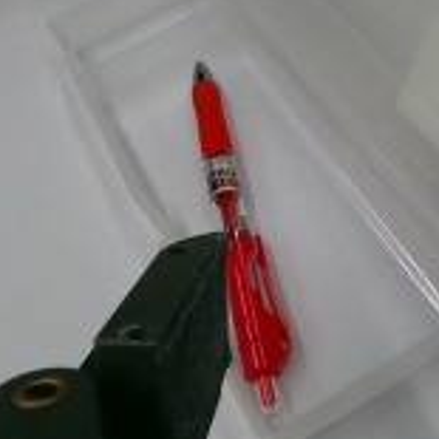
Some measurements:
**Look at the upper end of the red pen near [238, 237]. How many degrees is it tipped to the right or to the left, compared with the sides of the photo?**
14° left

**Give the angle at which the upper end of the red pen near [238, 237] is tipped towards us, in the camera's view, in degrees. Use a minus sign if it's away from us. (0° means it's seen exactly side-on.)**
-37

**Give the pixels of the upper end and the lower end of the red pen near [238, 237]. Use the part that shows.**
[195, 63] and [281, 410]

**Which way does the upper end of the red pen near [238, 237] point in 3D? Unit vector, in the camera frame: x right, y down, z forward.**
(-0.18, -0.79, 0.58)

